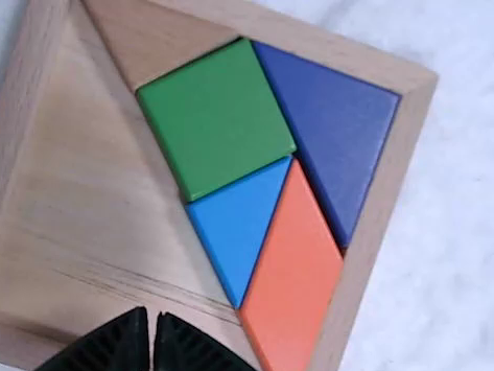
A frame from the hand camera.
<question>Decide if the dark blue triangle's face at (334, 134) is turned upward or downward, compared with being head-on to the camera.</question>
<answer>up</answer>
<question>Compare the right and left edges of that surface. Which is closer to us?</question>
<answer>left</answer>
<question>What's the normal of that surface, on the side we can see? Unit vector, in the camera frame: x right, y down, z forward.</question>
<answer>[0.25, -0.08, -0.96]</answer>
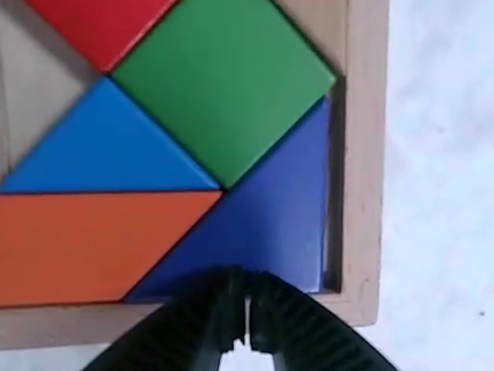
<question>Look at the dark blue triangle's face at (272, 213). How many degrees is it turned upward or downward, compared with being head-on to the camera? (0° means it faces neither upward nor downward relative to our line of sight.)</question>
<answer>down by 16°</answer>
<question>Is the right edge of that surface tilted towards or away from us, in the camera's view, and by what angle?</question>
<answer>away by 7°</answer>
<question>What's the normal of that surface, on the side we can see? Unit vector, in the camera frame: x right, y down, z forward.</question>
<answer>[0.07, 0.22, -0.97]</answer>
